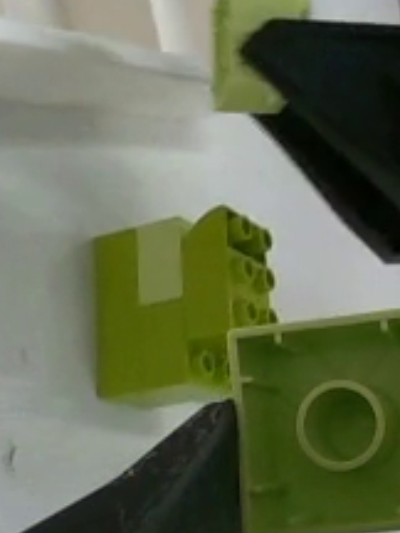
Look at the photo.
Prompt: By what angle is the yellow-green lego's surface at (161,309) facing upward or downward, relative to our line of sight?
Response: 14° upward

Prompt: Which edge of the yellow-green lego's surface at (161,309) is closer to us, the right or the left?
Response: the right edge

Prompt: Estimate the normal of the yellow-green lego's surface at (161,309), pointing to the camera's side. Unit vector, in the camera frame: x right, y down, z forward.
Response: x=-0.53, y=-0.24, z=-0.81

